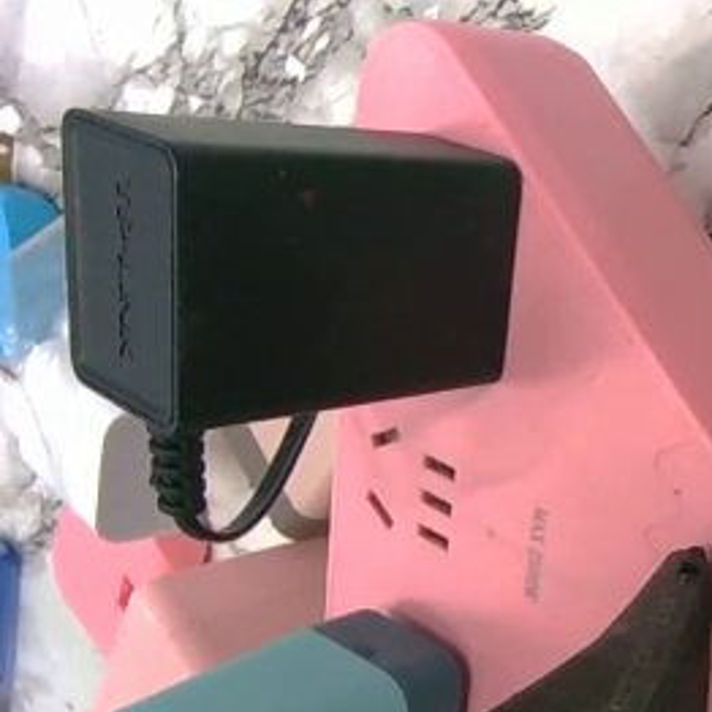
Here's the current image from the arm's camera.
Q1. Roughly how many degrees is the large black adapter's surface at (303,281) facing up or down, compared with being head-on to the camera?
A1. Down by 15 degrees.

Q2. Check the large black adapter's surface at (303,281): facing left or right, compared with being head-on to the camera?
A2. Right.

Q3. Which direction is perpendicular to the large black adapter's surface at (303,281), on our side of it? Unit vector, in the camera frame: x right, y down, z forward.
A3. (0.54, 0.26, -0.80)

